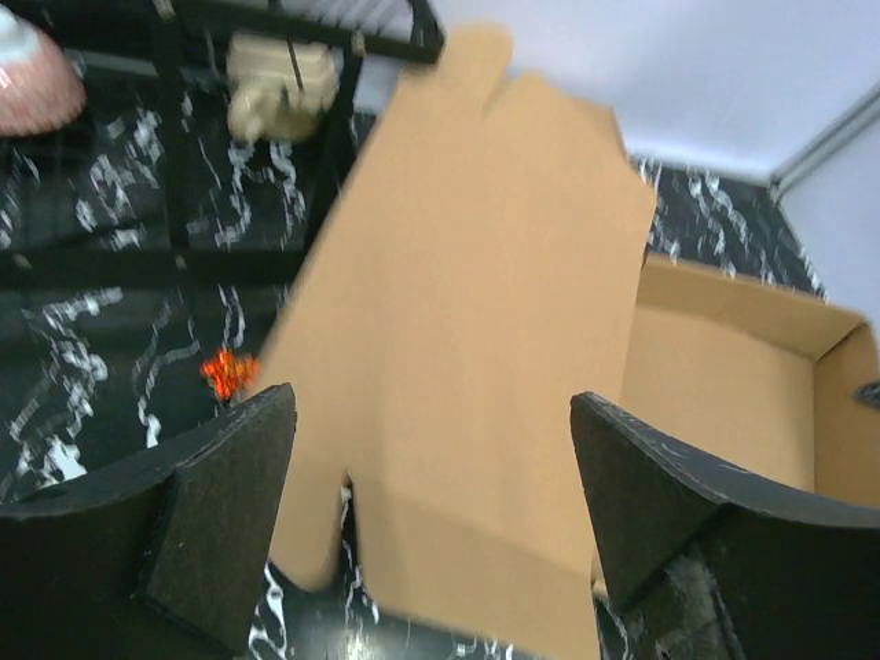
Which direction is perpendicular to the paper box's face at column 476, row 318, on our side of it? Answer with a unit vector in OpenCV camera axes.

[0.58, -0.22, -0.79]

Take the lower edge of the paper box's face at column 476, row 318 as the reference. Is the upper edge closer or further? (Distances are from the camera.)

Further

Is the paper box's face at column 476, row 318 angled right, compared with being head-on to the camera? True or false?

True

